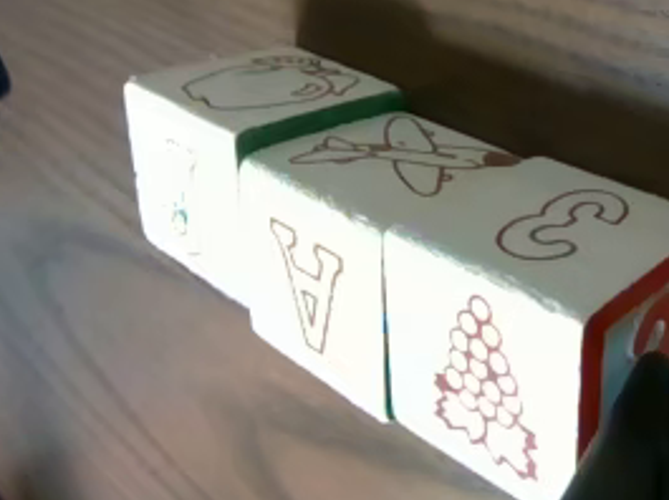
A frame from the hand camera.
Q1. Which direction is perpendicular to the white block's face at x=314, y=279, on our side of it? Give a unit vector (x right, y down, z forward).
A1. x=-0.79, y=0.33, z=-0.52

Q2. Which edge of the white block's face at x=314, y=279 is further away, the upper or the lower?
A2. The lower edge.

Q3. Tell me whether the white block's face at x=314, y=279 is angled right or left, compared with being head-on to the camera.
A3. Left.

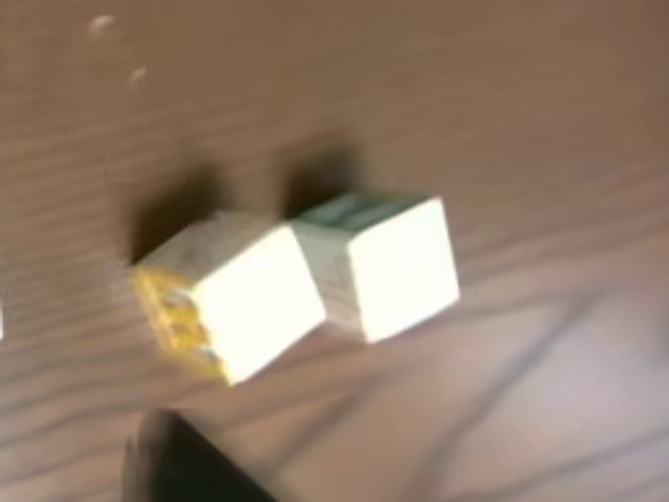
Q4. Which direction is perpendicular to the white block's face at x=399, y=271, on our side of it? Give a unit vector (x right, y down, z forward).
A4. x=0.71, y=0.16, z=-0.69

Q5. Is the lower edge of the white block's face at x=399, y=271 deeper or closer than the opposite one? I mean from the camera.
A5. Deeper.

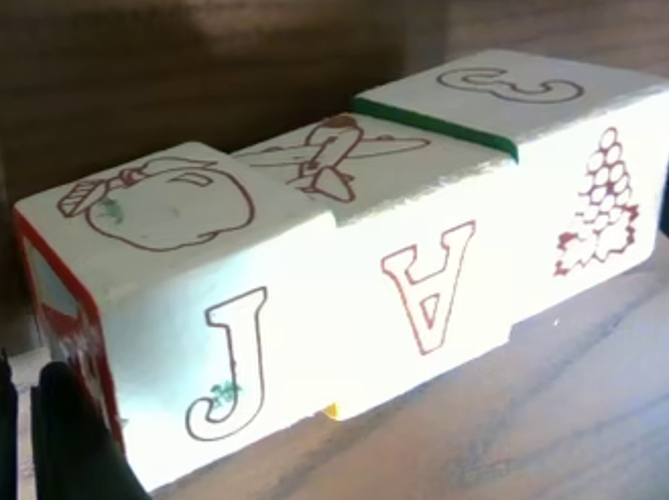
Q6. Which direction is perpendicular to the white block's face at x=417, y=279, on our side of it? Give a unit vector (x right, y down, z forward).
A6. x=0.67, y=0.37, z=-0.65

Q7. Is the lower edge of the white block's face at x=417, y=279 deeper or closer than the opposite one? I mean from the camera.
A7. Deeper.

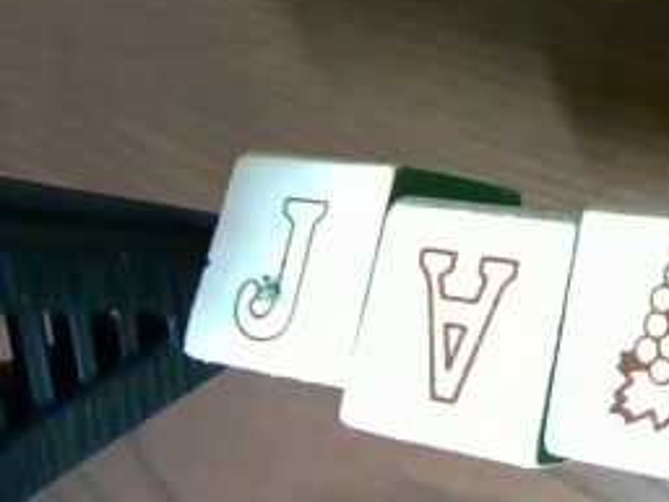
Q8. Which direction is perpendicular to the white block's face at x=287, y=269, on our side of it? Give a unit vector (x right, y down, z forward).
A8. x=-0.72, y=-0.11, z=-0.68

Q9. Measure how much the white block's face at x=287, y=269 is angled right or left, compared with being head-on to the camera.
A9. Left by 49 deg.

